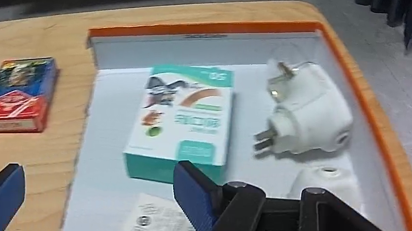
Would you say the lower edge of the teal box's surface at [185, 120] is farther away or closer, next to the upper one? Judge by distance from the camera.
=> Closer
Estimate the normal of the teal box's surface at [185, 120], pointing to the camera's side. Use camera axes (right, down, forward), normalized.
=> x=0.03, y=-0.68, z=-0.73
